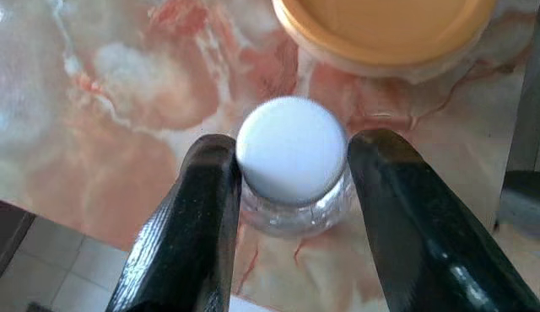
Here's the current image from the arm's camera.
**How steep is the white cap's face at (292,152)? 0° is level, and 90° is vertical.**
8 deg

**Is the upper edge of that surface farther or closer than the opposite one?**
farther

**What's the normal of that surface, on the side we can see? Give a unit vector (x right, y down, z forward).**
[-0.03, -0.28, -0.96]

